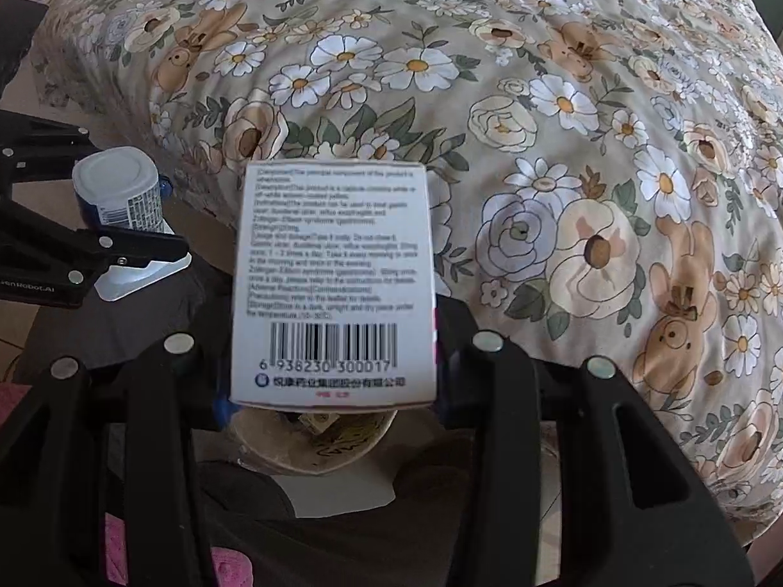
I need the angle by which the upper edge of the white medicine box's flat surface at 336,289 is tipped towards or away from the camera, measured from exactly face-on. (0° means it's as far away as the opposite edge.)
6 degrees away

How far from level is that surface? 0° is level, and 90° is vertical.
16 degrees

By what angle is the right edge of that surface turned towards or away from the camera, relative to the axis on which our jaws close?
0 degrees

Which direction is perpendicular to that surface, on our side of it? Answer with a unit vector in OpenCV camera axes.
x=0.15, y=-0.10, z=-0.98

